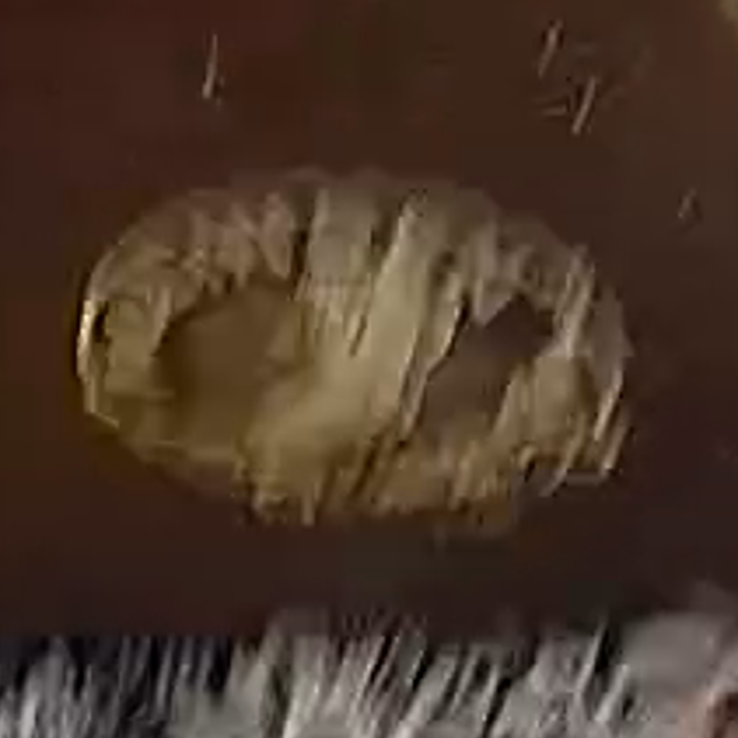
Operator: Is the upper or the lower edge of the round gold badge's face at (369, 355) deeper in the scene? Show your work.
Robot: Normal (right, down, forward): (-0.11, 0.83, -0.55)
Result: lower
